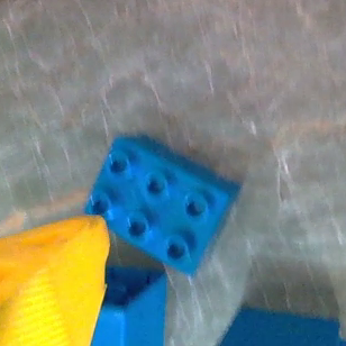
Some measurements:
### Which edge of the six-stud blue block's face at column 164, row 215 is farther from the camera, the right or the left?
Left

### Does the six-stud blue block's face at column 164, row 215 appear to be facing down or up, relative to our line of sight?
Down

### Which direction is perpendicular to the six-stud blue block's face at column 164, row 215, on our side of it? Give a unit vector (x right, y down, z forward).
(-0.39, 0.10, -0.92)

